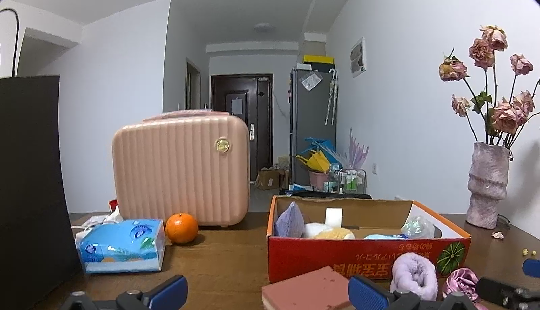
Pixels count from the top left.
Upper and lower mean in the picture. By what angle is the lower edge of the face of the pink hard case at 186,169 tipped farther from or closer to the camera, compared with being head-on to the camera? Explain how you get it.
Normal (right, down, forward): (0.05, 0.07, -1.00)
Result: farther from the camera by 8°
